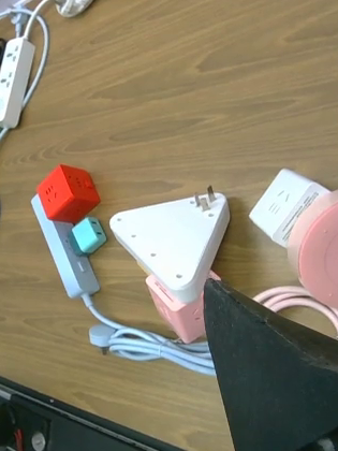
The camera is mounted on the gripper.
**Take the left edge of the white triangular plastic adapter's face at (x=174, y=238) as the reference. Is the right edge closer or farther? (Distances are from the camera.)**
closer

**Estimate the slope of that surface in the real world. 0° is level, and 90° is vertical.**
41 degrees

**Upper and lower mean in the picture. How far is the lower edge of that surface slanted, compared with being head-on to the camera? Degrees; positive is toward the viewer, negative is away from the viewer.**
47

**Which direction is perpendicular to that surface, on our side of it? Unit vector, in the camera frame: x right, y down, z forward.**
[-0.25, -0.73, -0.63]

